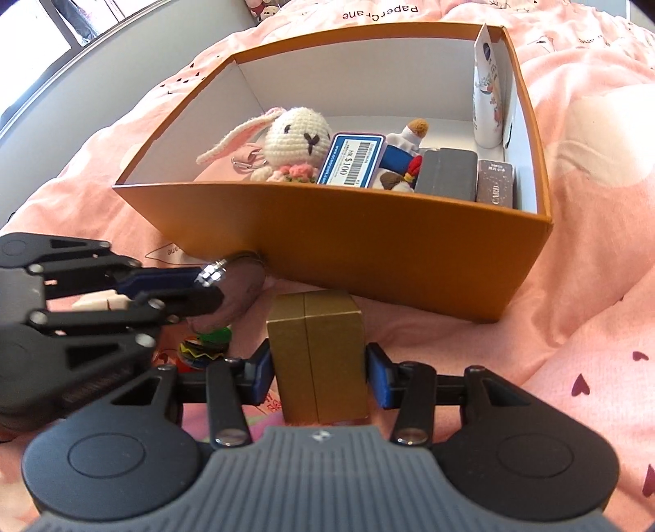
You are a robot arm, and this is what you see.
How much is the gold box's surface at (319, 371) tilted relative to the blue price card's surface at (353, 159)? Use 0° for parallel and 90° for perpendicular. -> 35 degrees
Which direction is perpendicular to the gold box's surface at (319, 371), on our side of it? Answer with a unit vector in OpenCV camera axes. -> (0.07, 0.06, -1.00)
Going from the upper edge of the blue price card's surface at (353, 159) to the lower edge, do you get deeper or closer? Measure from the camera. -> Closer
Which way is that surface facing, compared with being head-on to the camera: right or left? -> Left
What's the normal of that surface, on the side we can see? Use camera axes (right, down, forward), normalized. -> (-0.36, -0.35, -0.86)
